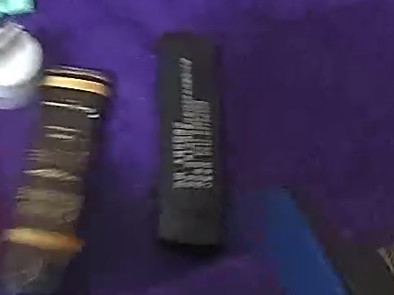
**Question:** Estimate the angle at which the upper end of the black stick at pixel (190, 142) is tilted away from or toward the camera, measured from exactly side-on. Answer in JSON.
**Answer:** {"direction": "away", "degrees": 24}

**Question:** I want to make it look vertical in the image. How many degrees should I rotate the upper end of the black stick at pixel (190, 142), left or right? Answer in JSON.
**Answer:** {"turn": "right", "degrees": 1}

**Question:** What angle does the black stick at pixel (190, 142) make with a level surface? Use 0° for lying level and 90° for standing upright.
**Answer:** 1°

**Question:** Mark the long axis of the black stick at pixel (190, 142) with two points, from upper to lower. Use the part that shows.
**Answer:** (187, 33) and (191, 251)

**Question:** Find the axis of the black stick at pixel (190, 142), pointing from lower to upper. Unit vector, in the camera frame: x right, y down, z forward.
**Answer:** (-0.03, -0.92, 0.39)

